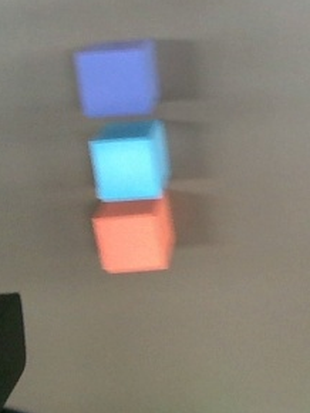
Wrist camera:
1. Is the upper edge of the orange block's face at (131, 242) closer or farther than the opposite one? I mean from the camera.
Closer.
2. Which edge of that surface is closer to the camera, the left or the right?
Right.
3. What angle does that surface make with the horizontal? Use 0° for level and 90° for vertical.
2°.
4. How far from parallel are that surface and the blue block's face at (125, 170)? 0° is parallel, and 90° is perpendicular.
5°.
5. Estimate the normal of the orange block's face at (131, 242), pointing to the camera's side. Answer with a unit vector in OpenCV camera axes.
[-0.18, 0.43, -0.88]
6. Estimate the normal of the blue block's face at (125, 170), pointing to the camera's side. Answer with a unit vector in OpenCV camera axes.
[-0.17, 0.51, -0.84]
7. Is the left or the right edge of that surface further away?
Left.
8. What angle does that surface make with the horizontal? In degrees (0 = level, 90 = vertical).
3°.
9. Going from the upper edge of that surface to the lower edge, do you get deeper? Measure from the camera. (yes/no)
Yes.
